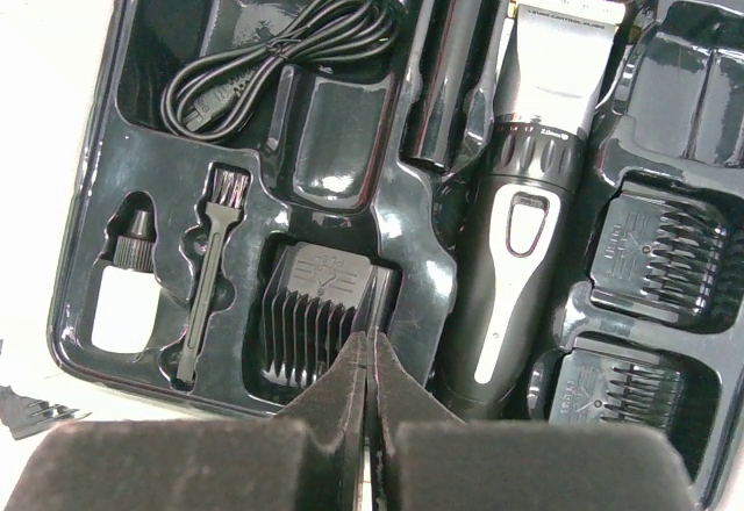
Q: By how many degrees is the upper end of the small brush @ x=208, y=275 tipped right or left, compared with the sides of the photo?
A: 13° right.
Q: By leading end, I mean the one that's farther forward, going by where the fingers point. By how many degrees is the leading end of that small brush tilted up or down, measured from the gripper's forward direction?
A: 42° up.
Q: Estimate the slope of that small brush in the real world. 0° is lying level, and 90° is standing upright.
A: 2°.
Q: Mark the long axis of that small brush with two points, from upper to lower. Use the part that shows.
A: x=233, y=170 and x=183, y=383
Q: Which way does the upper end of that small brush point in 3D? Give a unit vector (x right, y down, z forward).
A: [0.24, -0.97, 0.03]
